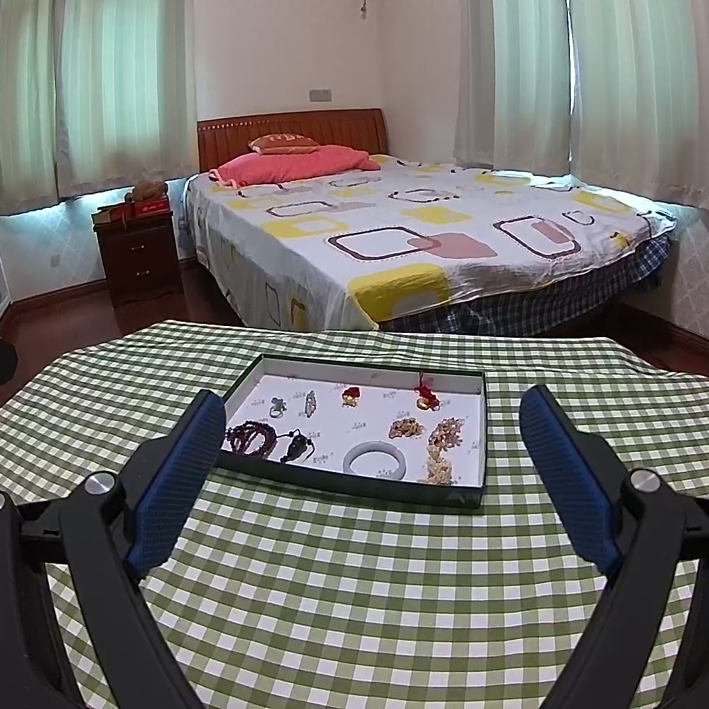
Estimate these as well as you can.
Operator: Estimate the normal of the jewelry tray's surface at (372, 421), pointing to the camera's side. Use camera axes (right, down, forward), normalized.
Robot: [-0.06, -0.85, -0.53]
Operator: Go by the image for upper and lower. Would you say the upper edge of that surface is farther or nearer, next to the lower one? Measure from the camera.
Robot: farther
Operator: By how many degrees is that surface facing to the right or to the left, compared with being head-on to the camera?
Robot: to the left by 3 deg
